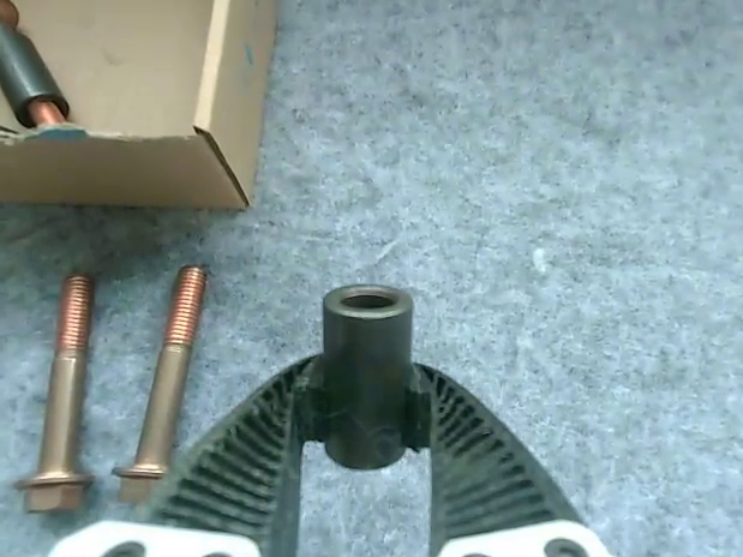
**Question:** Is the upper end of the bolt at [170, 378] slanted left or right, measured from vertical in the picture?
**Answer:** right

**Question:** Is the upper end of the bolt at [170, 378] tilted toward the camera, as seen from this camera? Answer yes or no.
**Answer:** no

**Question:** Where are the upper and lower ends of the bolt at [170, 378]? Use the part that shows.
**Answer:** [195, 266] and [142, 503]

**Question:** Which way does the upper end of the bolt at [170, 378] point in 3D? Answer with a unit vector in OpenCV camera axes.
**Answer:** (0.08, -0.93, 0.37)

